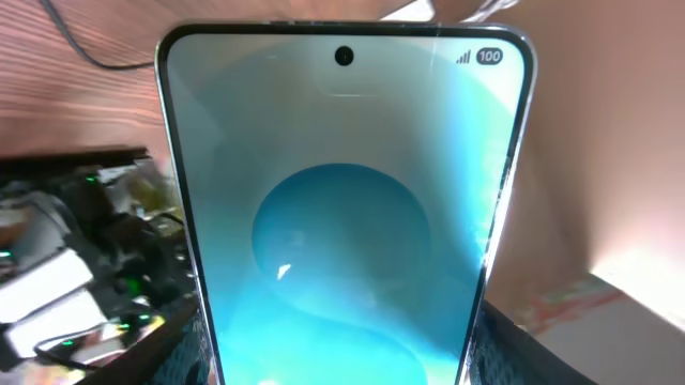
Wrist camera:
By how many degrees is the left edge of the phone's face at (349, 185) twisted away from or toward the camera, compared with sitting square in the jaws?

1° away

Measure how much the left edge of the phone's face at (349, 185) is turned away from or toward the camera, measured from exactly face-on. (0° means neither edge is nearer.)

1° away

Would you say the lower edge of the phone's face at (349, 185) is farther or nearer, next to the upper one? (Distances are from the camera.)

Farther

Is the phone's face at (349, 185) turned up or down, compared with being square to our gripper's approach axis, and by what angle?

4° up

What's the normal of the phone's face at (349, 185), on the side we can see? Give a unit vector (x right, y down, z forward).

x=-0.03, y=0.38, z=-0.92

